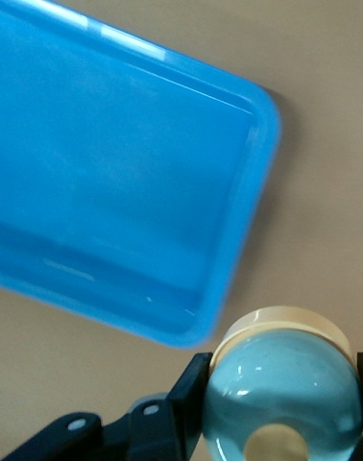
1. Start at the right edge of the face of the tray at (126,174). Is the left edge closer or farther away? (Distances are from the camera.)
farther away
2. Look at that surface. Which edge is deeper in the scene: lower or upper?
lower
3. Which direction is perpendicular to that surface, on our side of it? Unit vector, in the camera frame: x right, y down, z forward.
(-0.37, 0.32, -0.87)
